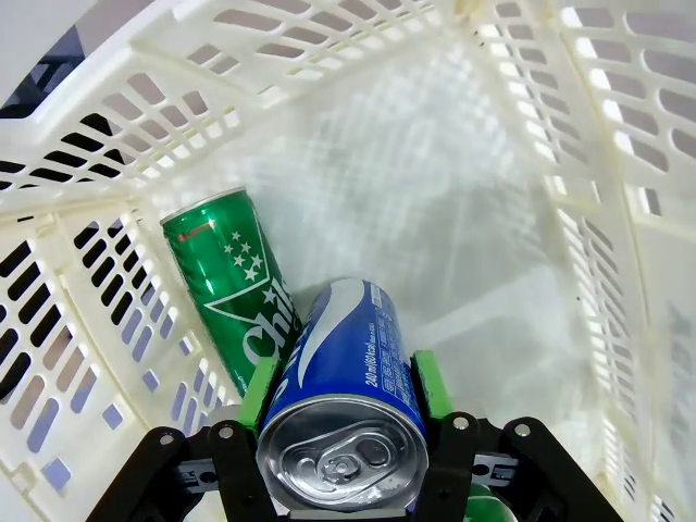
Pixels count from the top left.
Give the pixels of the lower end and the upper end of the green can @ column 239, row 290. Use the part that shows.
column 274, row 382 and column 207, row 197
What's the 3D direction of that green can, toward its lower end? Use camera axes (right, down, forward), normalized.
(0.29, 0.94, 0.19)
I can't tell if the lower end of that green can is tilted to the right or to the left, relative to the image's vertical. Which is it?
to the right
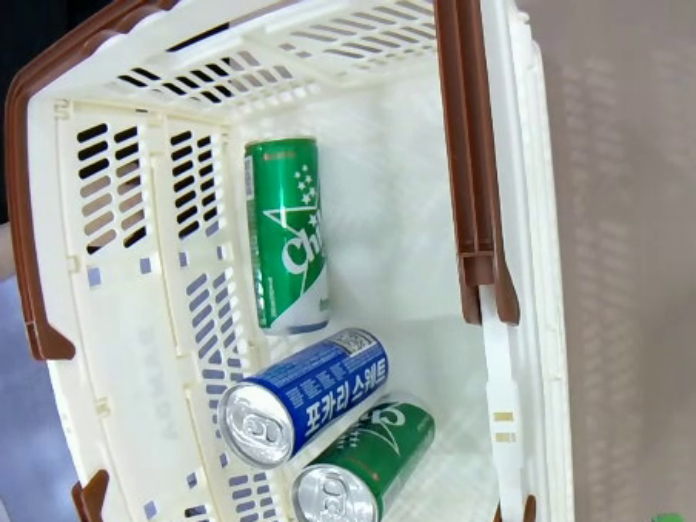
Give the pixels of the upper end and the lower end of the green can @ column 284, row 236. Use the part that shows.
column 277, row 139 and column 296, row 333
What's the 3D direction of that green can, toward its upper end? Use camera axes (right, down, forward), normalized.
(-0.11, -0.99, -0.02)
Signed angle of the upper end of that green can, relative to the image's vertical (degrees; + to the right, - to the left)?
-6
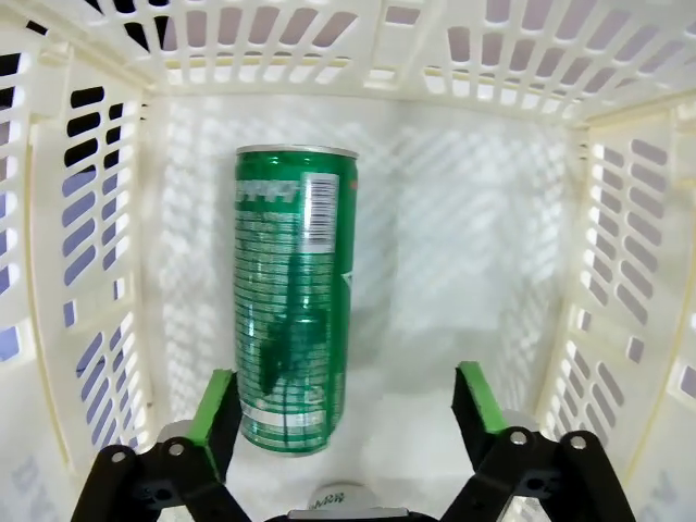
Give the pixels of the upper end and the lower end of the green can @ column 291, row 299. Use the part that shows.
column 299, row 145 and column 290, row 454
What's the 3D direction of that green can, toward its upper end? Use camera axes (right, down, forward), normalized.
(0.06, -0.99, -0.14)
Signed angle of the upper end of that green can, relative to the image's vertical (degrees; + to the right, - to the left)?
2
